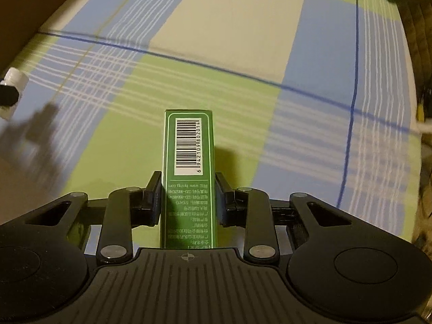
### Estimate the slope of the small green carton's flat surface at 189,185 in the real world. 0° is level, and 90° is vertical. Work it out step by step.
Normal (right, down, forward): [0.05, -0.33, -0.94]
Up: [-0.03, -0.28, -0.96]
Result: 5°.

